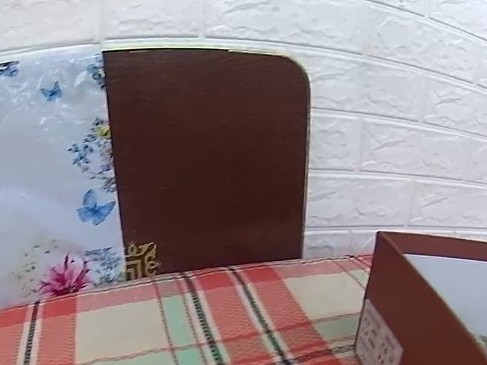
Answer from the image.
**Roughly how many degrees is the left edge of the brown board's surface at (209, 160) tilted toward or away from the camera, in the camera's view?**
17 degrees toward

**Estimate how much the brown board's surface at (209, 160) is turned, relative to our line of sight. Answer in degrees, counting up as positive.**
-7

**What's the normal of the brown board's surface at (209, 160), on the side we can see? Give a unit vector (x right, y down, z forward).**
x=0.35, y=0.17, z=-0.92

